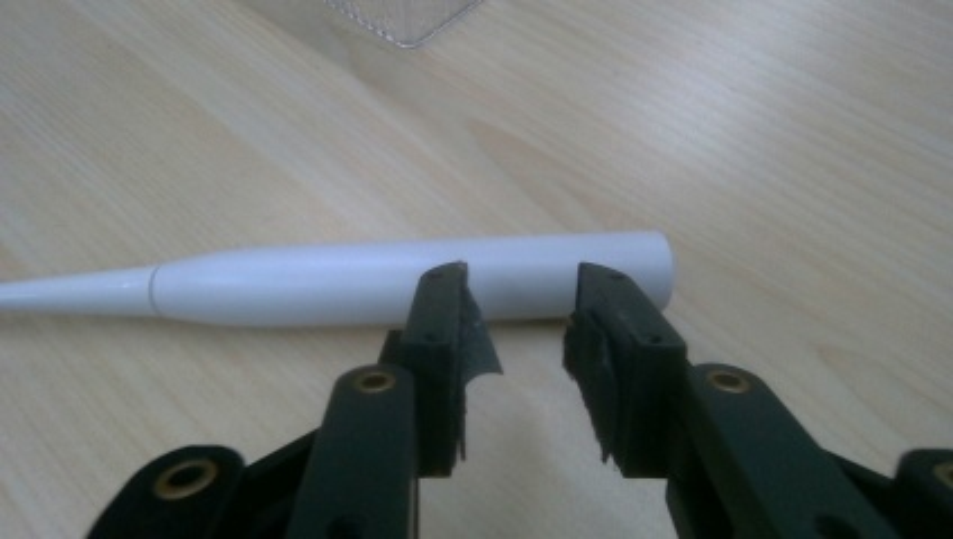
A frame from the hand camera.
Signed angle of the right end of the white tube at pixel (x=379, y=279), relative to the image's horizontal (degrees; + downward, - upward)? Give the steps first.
Ends: right (x=672, y=261); left (x=0, y=304)
Result: -4
